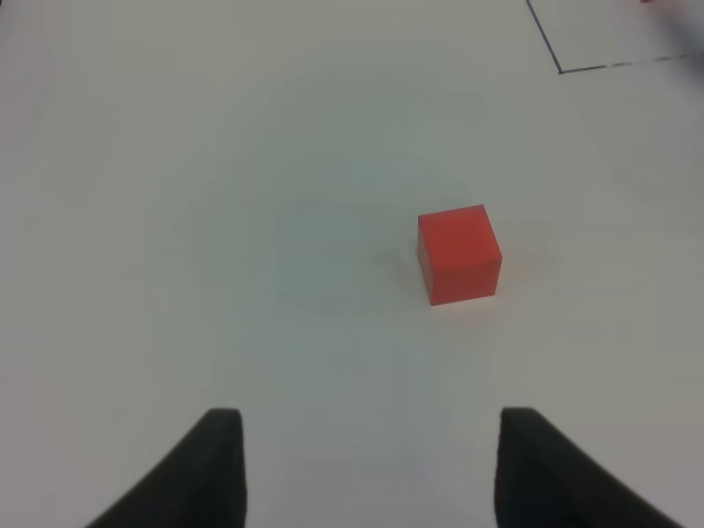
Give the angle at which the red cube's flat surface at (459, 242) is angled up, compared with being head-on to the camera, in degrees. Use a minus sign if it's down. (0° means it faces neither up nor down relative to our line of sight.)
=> 34
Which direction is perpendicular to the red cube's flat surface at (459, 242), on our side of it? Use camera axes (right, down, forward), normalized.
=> (-0.09, -0.53, -0.84)
